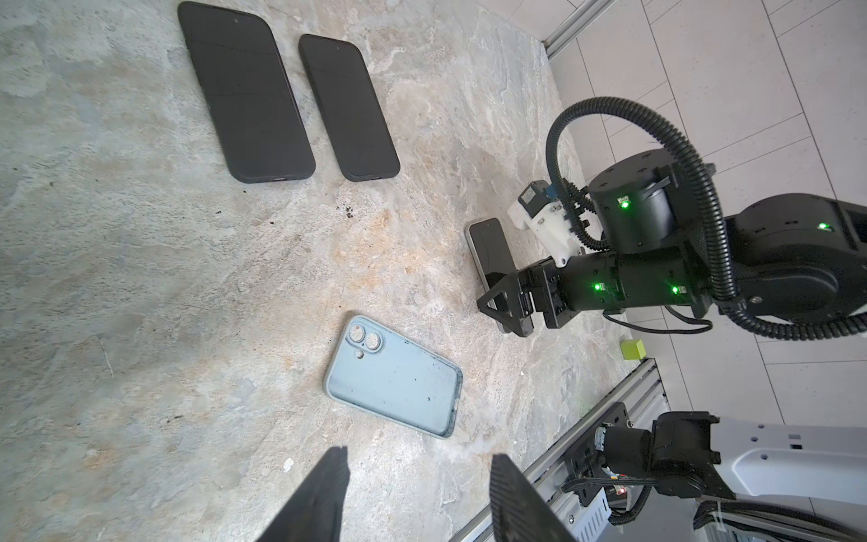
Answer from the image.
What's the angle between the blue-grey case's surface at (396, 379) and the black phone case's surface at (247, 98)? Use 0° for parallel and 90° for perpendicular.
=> 1°
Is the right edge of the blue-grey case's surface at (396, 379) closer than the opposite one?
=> no
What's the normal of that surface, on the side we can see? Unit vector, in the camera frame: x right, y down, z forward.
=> (0.60, -0.27, -0.75)
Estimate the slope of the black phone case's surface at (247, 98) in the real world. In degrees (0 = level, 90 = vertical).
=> 1°
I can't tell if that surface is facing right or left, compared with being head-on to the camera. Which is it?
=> right
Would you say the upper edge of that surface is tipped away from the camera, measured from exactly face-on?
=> yes
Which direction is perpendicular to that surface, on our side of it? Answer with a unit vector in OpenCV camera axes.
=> (0.60, -0.25, -0.76)
